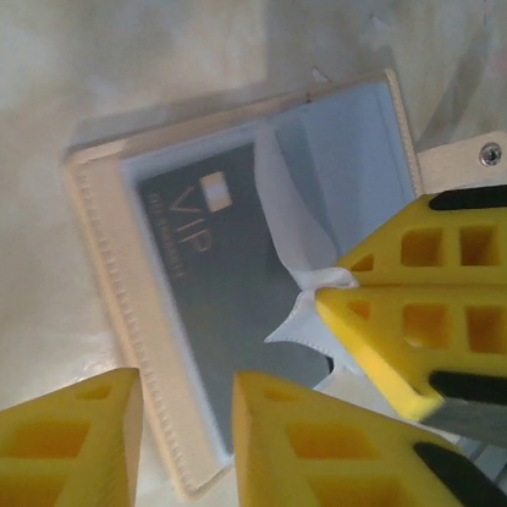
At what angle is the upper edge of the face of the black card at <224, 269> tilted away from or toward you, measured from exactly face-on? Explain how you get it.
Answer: Normal (right, down, forward): x=0.67, y=0.03, z=-0.74
Result: Toward me by 4°
